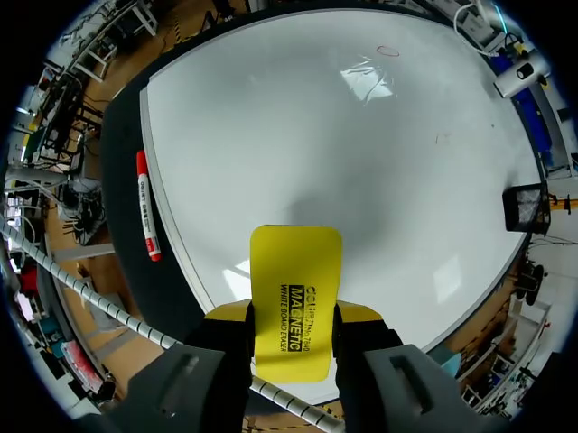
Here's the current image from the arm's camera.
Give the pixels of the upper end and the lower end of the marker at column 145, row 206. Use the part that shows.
column 142, row 150 and column 156, row 261
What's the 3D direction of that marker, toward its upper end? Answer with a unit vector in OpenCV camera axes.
x=-0.28, y=-0.96, z=0.05
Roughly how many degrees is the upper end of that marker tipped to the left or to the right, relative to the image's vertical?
8° left
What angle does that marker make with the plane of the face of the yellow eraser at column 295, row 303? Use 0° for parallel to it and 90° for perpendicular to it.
4°
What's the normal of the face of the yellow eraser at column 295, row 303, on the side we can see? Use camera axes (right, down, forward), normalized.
x=-0.01, y=-0.12, z=-0.99
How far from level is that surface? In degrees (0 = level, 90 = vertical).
6°
